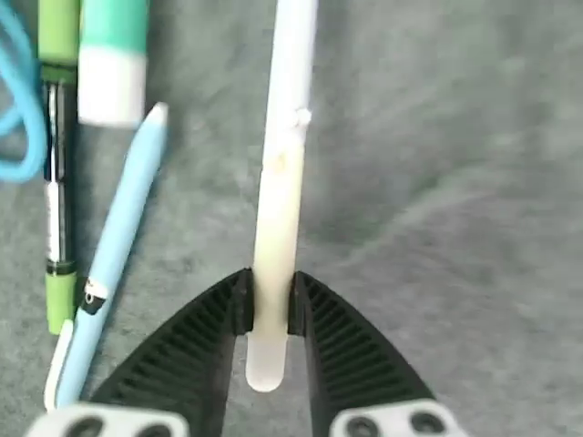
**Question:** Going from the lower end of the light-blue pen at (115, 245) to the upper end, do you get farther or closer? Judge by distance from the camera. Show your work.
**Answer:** Ends: upper (161, 102); lower (63, 407)
Axis, lower to upper (right, down, forward): x=0.37, y=-0.90, z=-0.21
Result: closer

